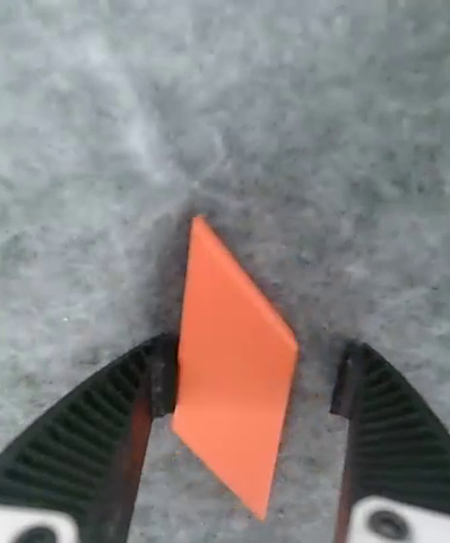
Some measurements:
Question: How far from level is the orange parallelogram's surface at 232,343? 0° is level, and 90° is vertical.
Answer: 9 degrees

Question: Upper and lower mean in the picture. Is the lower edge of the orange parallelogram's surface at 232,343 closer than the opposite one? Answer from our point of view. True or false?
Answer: False

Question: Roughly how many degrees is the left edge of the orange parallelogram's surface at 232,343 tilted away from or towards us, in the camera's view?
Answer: Away by 8 degrees

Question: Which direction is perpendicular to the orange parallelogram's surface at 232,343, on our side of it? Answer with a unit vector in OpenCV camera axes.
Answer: (-0.13, 0.31, -0.94)

